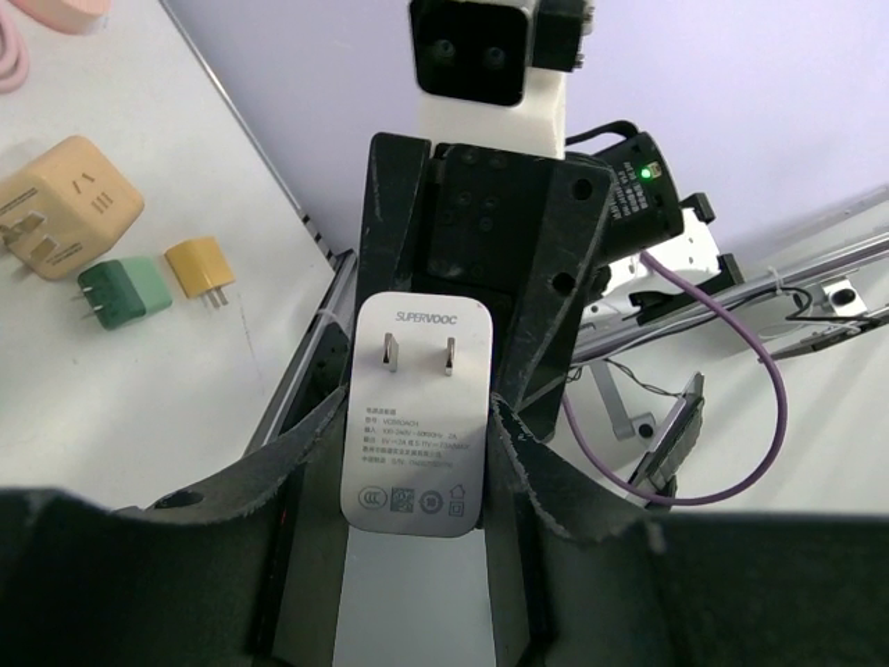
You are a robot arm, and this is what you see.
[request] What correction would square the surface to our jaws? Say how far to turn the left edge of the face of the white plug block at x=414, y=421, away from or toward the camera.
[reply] Turn it 2° away from the camera.
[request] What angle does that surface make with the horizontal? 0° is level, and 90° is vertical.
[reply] 70°.
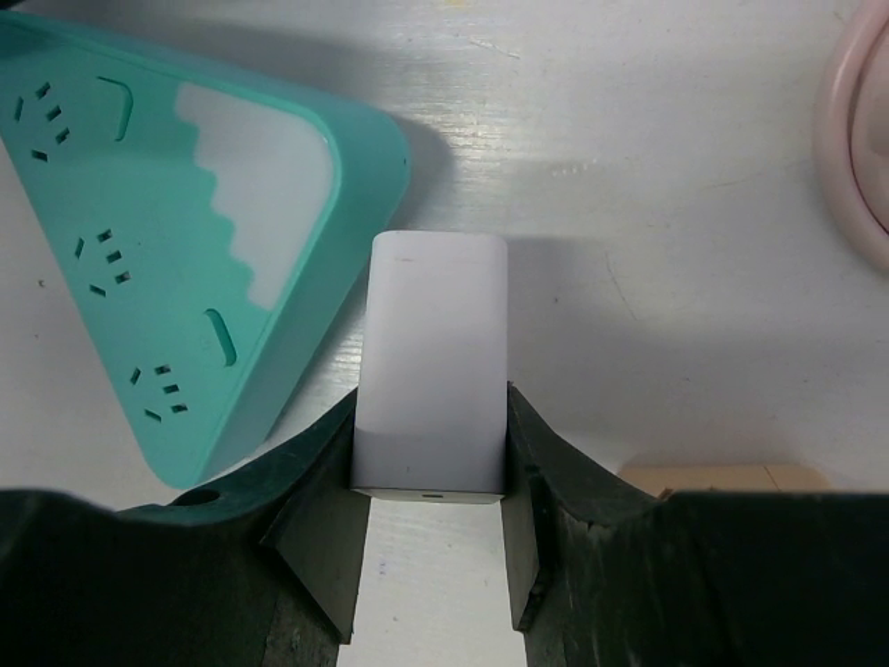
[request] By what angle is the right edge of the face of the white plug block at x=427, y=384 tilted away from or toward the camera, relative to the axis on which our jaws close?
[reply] 3° toward.
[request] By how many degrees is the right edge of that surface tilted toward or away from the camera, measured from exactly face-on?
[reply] 7° toward.
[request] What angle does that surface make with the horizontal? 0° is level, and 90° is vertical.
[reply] 32°.
